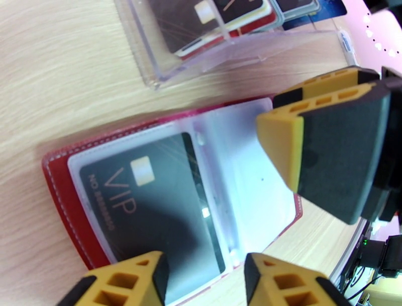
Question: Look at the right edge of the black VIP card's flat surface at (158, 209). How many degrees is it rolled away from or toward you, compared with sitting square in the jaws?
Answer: away by 31 degrees

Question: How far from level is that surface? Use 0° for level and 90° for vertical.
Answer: 1 degree

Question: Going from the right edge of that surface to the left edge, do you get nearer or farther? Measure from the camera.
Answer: nearer

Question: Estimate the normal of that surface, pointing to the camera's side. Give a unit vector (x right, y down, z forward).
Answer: x=0.52, y=-0.01, z=-0.85

